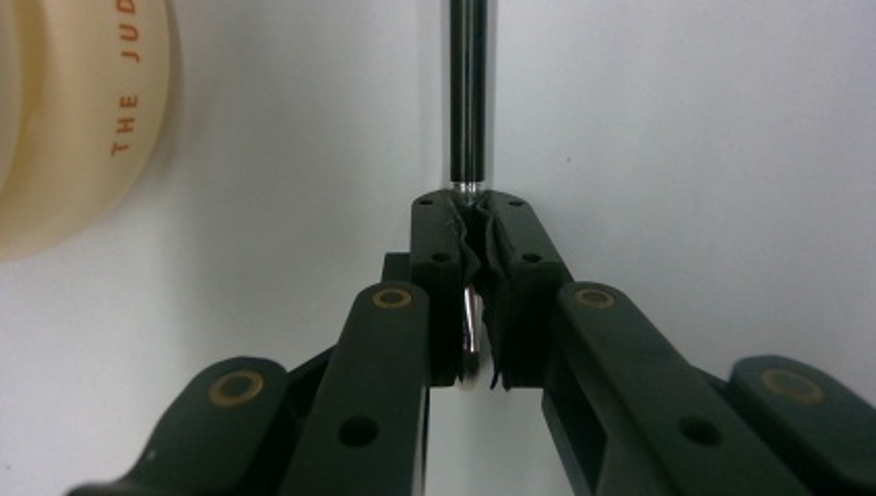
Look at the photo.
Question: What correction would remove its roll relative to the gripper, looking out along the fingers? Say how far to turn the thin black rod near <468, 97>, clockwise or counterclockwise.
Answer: turn it 1° clockwise

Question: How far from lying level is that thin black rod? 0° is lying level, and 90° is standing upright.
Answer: 0°

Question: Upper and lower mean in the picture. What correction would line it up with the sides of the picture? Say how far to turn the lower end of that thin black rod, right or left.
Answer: 0°

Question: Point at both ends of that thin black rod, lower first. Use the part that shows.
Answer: <467, 183> and <469, 0>

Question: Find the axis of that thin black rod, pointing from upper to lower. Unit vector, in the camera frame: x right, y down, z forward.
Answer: [0.01, 0.94, 0.34]

